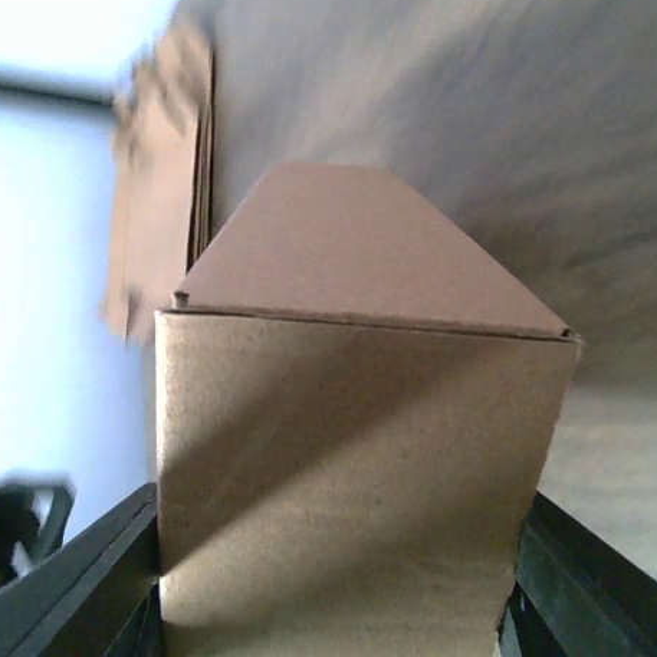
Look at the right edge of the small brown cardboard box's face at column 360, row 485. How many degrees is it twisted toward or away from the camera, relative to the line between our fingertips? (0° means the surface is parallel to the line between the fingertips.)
Away from the camera by 1 degree
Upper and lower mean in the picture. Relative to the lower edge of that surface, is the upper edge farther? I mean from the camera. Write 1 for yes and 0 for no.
0
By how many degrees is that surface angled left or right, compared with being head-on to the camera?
Right by 4 degrees
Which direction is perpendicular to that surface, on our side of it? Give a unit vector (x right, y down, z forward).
x=0.01, y=0.38, z=-0.93
